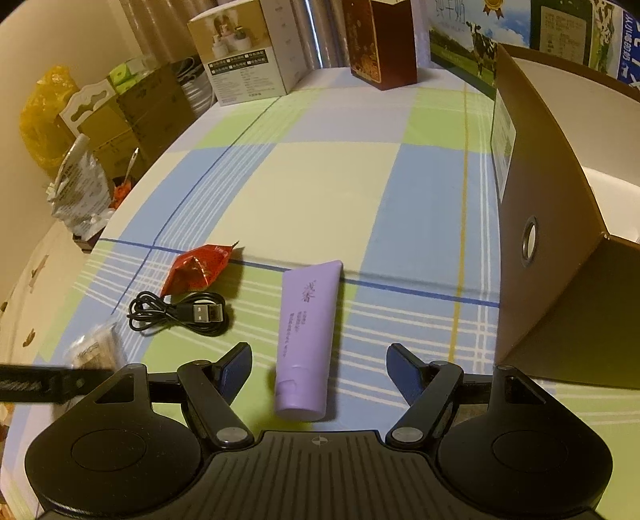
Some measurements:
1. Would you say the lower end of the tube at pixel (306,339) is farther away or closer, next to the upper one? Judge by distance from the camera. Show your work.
Ends: lower (303,421); upper (309,258)
Axis, upper to lower (right, down, forward): (-0.01, 0.72, -0.70)
Result: closer
